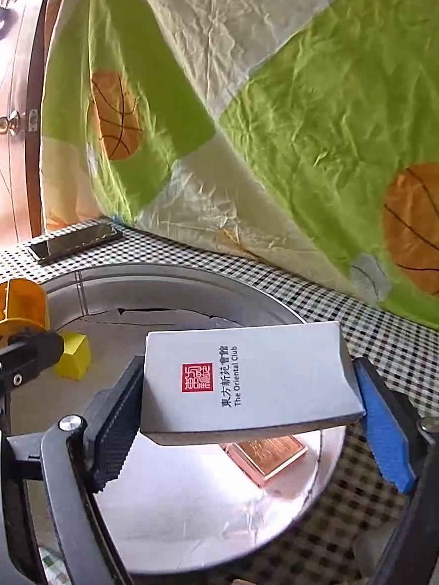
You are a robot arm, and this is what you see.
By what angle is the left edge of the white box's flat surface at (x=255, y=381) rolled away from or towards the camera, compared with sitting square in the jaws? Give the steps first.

Normal (right, down, forward): (-0.11, -0.62, -0.78)
Line between the fingertips: (1.00, 0.00, -0.09)
Result: away by 2°

